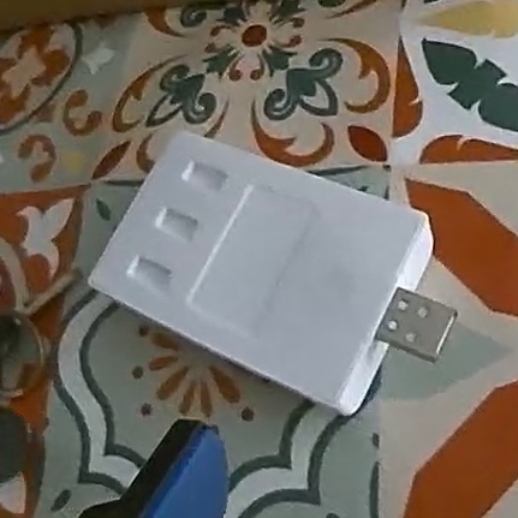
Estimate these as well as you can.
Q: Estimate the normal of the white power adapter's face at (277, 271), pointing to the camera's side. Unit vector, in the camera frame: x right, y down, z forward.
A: (-0.36, -0.38, -0.85)
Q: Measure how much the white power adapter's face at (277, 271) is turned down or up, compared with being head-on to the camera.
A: Up by 23°
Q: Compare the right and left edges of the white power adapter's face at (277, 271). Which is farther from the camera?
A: The left edge
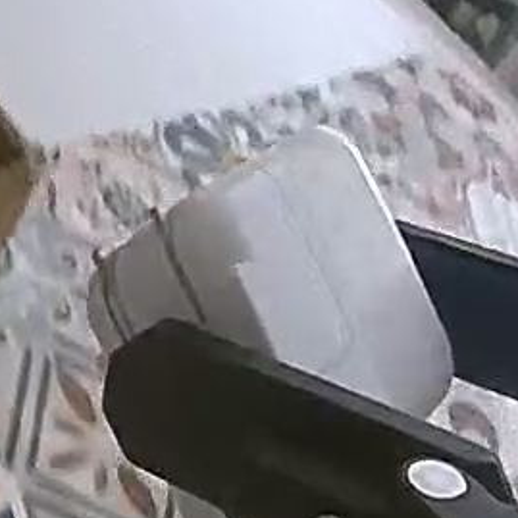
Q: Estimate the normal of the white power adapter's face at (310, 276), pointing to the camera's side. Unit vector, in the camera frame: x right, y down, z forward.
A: (0.70, -0.41, -0.59)
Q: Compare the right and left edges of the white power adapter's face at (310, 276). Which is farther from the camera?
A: The right edge
